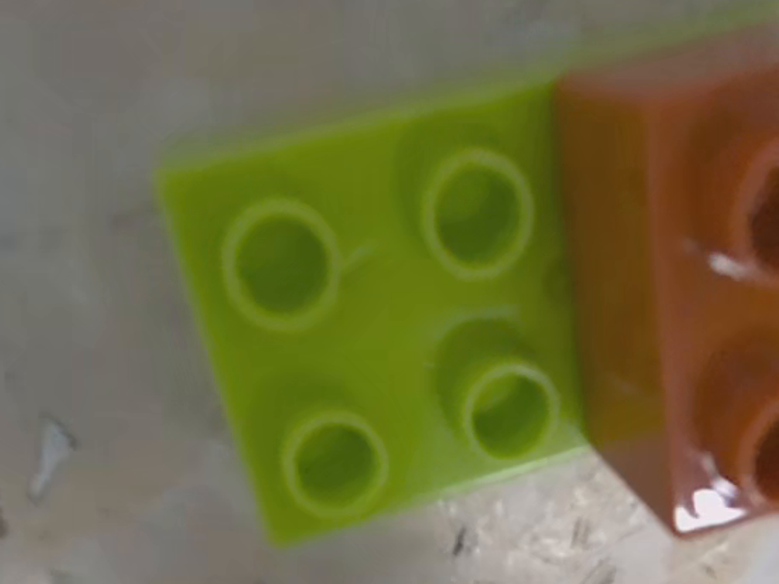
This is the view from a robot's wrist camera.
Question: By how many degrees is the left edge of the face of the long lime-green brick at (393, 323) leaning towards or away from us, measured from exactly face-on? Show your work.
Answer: Normal (right, down, forward): x=0.18, y=0.19, z=-0.96
Result: towards us by 11°

